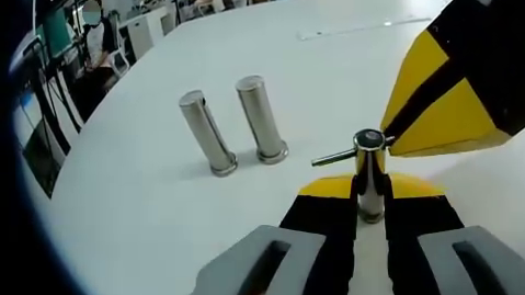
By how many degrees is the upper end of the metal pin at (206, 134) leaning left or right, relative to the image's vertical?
Left by 27°.
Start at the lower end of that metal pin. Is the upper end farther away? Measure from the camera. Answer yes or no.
No.
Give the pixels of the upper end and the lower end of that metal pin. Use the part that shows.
(188, 92) and (229, 173)
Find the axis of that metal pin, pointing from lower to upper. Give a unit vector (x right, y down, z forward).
[-0.30, -0.71, -0.63]
